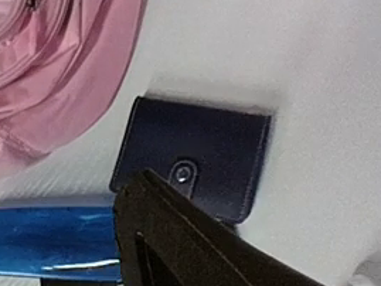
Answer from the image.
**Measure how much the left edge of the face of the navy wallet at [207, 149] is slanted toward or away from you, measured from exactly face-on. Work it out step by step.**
Normal (right, down, forward): x=-0.17, y=-0.17, z=-0.97
Result: Away by 8°

